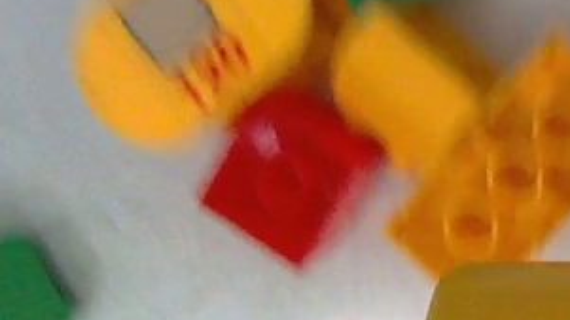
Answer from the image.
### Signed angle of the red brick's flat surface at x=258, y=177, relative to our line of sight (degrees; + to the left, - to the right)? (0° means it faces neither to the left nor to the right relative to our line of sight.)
29

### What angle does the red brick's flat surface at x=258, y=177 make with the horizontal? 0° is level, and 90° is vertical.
5 degrees

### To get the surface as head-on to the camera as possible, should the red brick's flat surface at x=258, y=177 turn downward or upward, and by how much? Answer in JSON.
{"turn": "up", "degrees": 19}

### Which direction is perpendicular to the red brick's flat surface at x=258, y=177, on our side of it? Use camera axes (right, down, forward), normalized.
(-0.44, 0.28, -0.86)

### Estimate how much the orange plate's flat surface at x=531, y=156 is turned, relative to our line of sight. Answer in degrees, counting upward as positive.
-11

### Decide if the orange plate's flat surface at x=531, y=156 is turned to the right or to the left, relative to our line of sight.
left

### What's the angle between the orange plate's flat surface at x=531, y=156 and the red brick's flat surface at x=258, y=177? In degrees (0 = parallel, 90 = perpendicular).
7 degrees

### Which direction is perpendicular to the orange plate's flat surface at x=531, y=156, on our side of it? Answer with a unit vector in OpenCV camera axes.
(-0.52, 0.18, -0.84)

